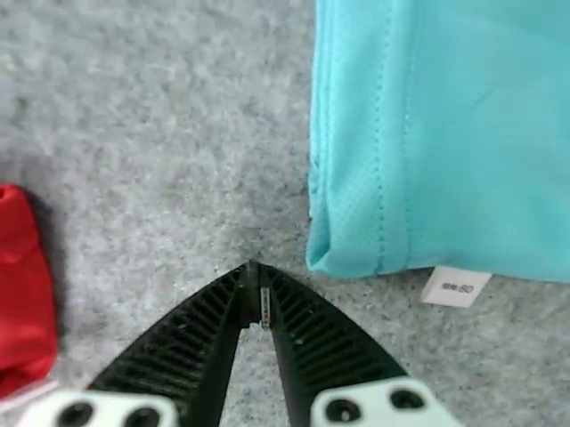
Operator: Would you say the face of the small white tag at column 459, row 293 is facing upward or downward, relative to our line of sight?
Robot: Down.
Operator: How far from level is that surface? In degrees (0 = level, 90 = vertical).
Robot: 10°.
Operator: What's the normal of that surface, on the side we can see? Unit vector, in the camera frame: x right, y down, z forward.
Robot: [0.06, 0.52, -0.85]
